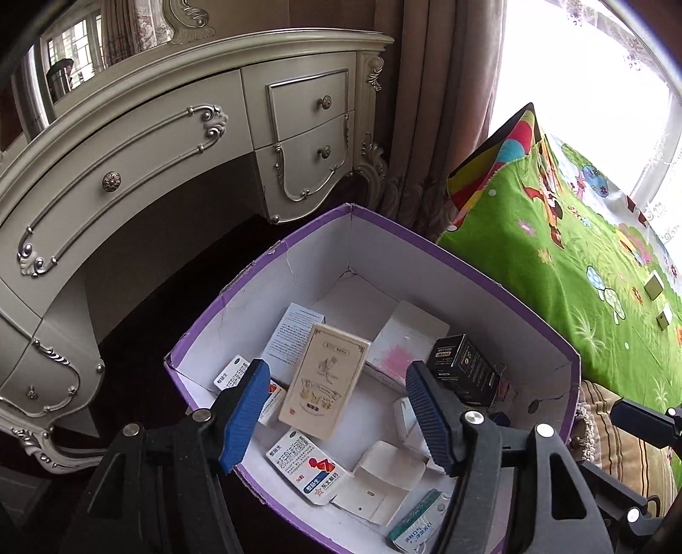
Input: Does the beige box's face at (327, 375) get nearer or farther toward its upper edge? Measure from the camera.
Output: Farther.
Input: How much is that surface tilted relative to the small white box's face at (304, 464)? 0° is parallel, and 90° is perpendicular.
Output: 9 degrees.
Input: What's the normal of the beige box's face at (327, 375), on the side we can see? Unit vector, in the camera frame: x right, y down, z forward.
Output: [-0.02, -0.59, -0.81]
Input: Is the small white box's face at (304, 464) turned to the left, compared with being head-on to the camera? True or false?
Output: True.
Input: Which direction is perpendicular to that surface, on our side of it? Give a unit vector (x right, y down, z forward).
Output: [-0.16, -0.65, -0.74]
